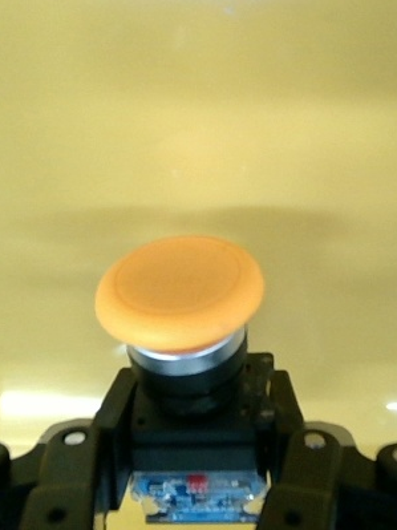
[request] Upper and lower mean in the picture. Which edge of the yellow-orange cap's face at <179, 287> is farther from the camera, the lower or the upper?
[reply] upper
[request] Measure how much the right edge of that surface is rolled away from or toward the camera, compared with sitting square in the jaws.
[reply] 4° toward
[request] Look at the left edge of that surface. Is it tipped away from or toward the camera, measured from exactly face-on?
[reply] away
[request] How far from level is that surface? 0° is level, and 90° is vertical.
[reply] 83°
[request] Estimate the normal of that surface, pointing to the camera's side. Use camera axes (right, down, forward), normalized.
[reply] (-0.13, -0.75, -0.65)
